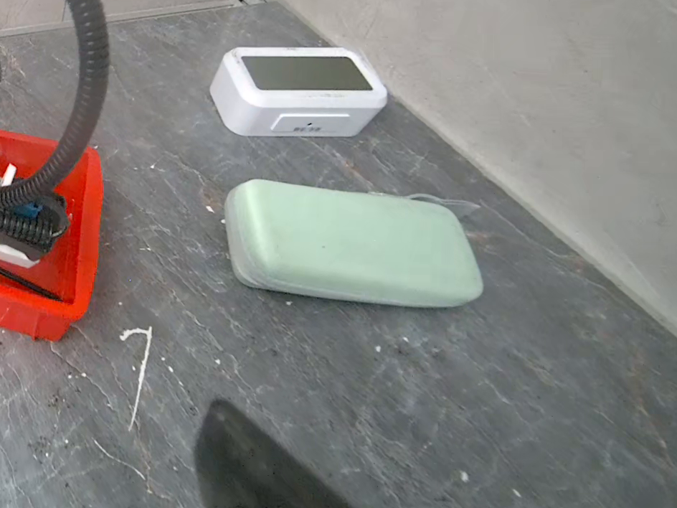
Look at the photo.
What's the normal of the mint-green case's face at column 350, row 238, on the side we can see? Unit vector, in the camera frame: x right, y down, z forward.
(0.59, -0.36, -0.72)
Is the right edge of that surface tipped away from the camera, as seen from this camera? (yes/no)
yes
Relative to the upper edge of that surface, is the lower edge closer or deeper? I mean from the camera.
closer
